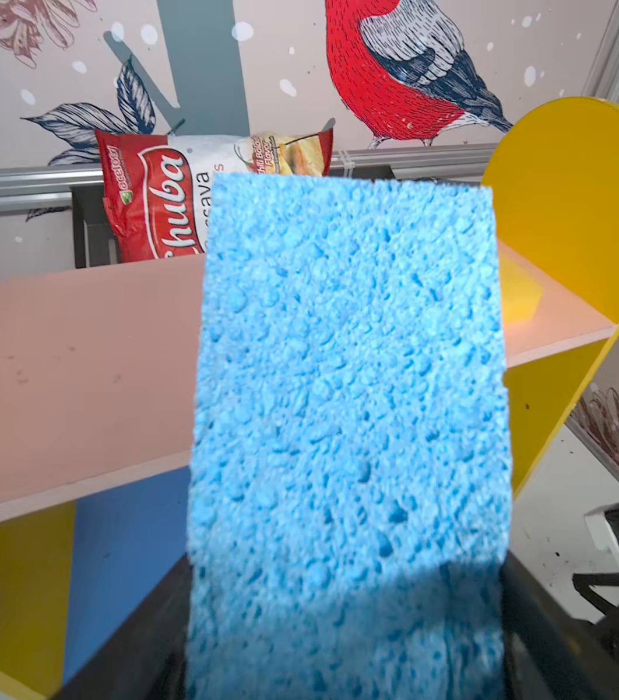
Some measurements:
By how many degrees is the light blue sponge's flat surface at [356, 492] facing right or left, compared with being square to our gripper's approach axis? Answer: 3 deg right
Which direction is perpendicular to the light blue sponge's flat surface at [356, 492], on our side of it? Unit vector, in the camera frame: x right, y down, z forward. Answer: x=-0.03, y=-0.13, z=-0.99
